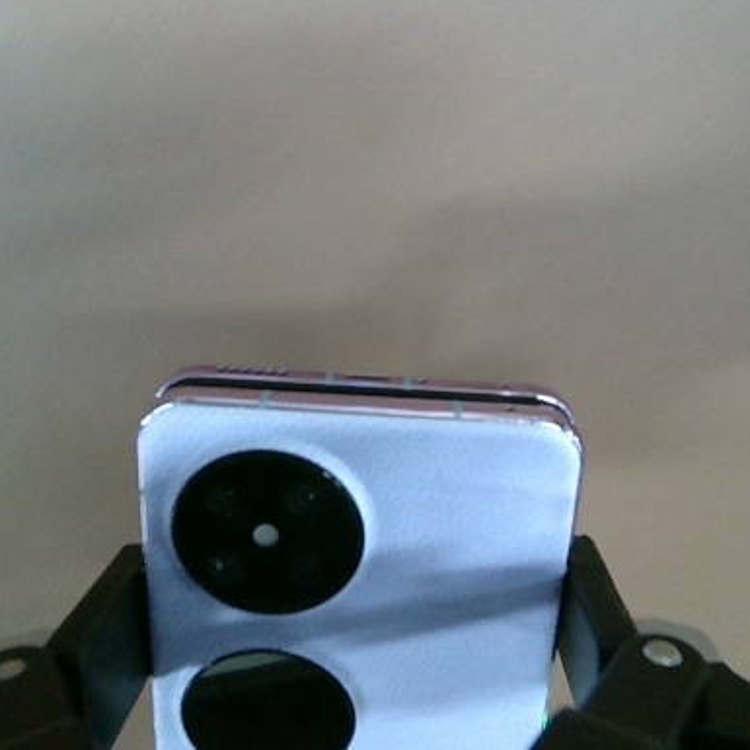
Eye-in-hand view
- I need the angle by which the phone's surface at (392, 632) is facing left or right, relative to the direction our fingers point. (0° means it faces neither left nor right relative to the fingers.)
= 3° right
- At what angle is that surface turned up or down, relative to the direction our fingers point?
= 7° down
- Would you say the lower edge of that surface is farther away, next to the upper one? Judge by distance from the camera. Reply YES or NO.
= YES
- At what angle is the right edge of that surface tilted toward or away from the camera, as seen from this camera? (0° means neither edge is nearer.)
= 3° away
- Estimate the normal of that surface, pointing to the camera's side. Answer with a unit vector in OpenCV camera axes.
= x=0.02, y=0.35, z=-0.94
